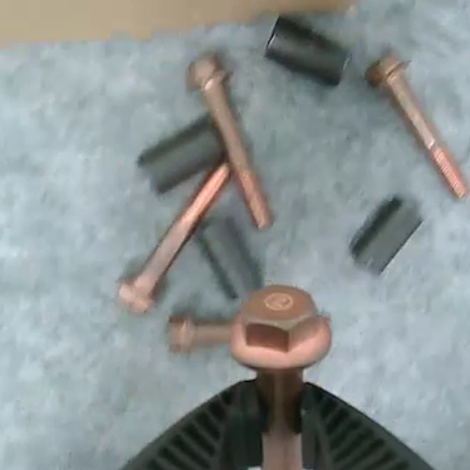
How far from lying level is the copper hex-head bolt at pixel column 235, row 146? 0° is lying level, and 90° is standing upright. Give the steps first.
Ends: upper column 200, row 56; lower column 266, row 228
Axis, lower to upper (right, down, forward): (-0.36, -0.93, -0.11)
Up: (0.09, -0.01, -1.00)
Result: 5 deg.
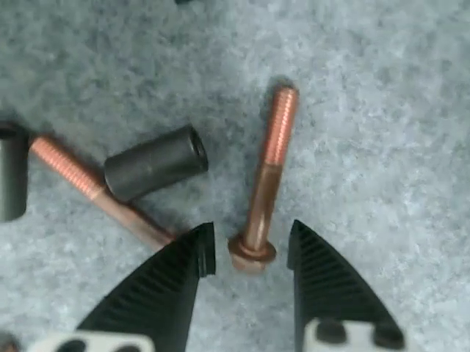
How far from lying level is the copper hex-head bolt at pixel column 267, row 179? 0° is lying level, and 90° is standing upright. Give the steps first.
Ends: upper column 290, row 86; lower column 245, row 272
Axis, lower to upper (right, down, forward): (0.19, -0.93, -0.30)
Up: (0.02, 0.41, -0.91)
Result: 6 deg.
